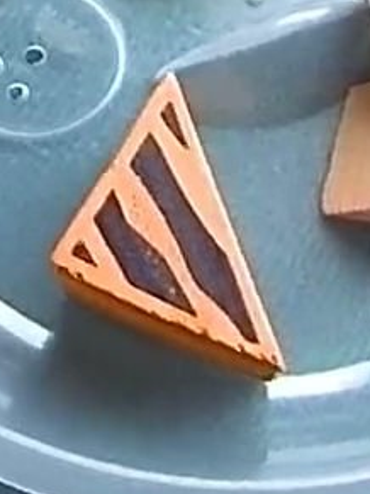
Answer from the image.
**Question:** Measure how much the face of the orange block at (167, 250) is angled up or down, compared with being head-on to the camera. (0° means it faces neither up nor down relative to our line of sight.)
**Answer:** Up by 14 degrees.

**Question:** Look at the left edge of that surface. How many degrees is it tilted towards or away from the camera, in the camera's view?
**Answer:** Towards by 1 degree.

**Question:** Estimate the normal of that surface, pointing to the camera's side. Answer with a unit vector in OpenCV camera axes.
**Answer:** (0.03, -0.25, -0.97)

